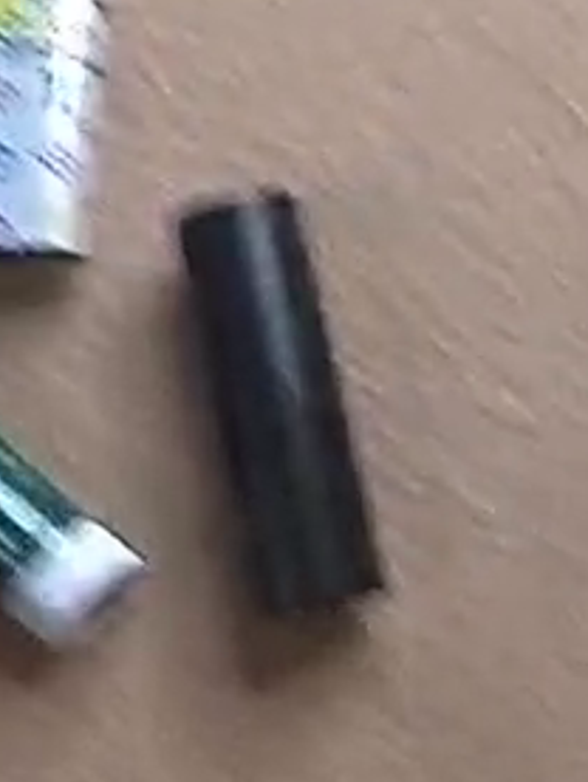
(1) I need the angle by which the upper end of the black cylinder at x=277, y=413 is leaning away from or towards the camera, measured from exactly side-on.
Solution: away by 5°
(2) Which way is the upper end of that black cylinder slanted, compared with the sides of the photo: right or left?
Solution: left
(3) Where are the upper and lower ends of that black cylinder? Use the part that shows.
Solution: x=234, y=195 and x=321, y=631
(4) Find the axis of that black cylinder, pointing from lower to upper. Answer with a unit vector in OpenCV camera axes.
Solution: [-0.19, -0.98, 0.10]
